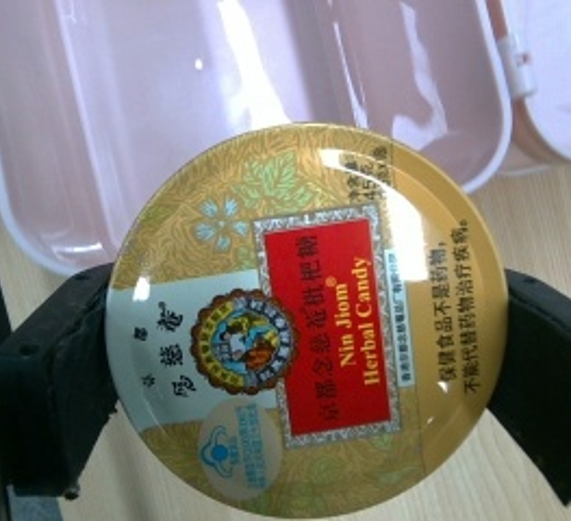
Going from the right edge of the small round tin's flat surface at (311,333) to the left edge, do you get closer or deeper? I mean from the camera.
Closer

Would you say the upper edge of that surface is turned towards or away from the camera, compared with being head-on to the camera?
Towards the camera

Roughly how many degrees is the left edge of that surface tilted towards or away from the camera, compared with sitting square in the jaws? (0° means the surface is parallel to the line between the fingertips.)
Towards the camera by 1 degree

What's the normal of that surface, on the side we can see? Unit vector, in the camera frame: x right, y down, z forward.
x=0.09, y=0.10, z=-0.99

